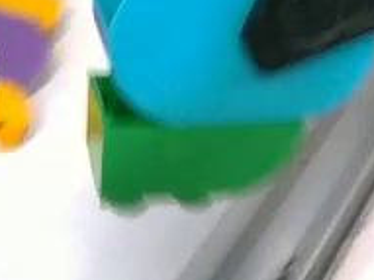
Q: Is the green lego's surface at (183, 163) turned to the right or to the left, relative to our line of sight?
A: right
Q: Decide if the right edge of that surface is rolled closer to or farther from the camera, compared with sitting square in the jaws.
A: farther
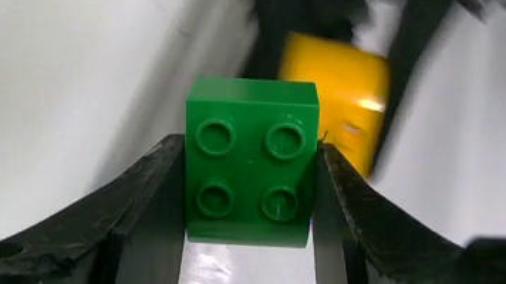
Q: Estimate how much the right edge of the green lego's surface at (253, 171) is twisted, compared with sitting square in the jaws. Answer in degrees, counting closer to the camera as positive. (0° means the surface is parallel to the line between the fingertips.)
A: 2
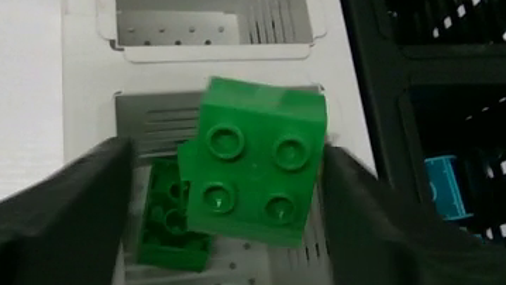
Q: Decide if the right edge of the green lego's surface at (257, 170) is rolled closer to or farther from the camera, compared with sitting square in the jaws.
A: closer
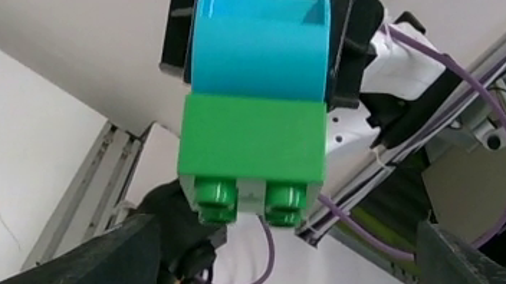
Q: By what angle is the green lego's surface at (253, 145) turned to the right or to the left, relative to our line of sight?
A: 3° left
